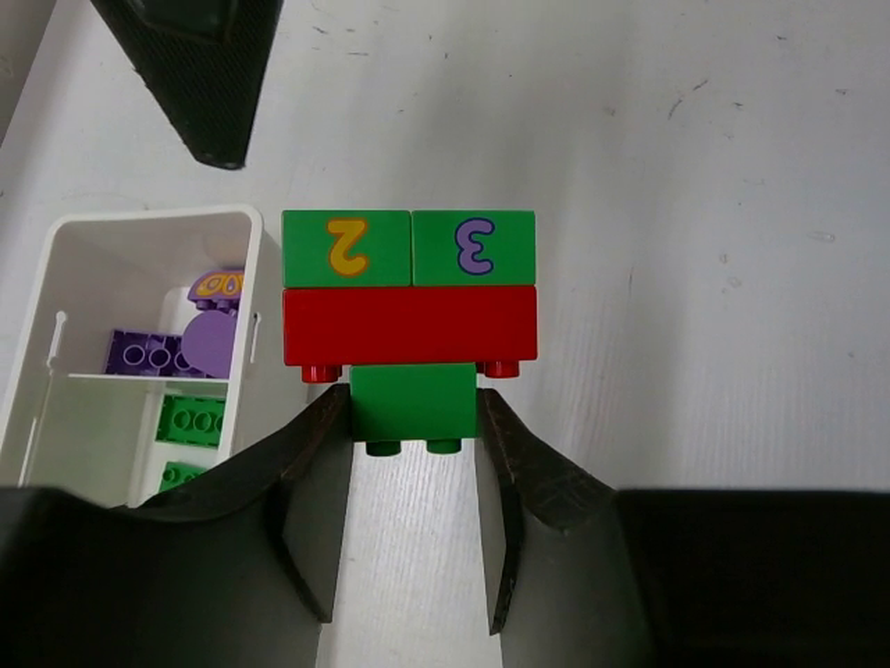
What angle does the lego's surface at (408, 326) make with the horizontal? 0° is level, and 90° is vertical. 25 deg
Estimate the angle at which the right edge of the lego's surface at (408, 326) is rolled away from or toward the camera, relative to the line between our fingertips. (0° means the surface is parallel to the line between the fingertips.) away by 7 deg
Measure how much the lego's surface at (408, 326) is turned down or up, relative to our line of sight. down by 1 deg
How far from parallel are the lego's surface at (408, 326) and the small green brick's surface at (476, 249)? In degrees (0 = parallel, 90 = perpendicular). 1 deg
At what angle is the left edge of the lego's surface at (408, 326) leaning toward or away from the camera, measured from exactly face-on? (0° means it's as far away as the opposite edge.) toward by 4 deg
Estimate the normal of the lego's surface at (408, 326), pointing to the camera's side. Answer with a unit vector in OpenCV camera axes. x=0.13, y=0.02, z=-0.99
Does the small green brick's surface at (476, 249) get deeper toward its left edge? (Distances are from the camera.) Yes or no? no
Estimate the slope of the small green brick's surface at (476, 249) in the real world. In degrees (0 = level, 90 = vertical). 25 deg
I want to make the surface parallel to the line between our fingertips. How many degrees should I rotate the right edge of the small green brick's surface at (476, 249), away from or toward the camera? turn it toward the camera by 7 deg
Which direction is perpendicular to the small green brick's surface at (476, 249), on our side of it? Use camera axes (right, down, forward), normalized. x=0.14, y=0.01, z=-0.99
